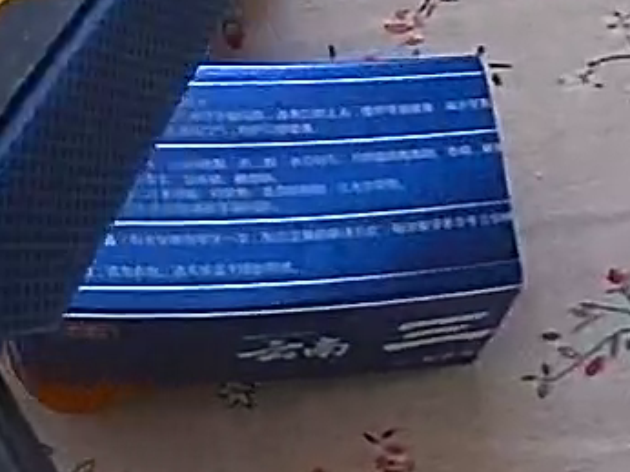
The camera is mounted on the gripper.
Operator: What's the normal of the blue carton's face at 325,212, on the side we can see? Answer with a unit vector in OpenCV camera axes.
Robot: (0.13, -0.34, -0.93)
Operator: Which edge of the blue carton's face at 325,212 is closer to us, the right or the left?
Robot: the left edge
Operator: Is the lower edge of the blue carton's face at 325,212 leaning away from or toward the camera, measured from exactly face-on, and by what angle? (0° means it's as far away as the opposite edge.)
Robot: 21 degrees toward the camera
